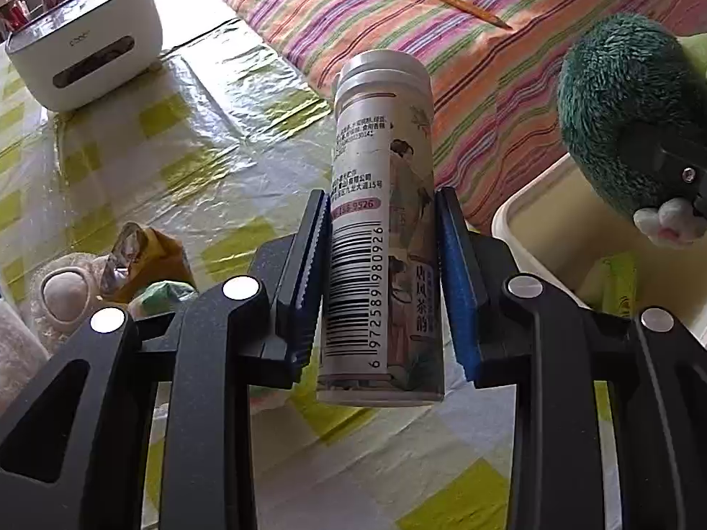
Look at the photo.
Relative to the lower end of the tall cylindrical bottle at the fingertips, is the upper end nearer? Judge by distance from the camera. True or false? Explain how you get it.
Ends: upper (382, 50); lower (380, 407)
Axis, lower to upper (right, down, forward): [0.03, -0.96, 0.29]
Result: False
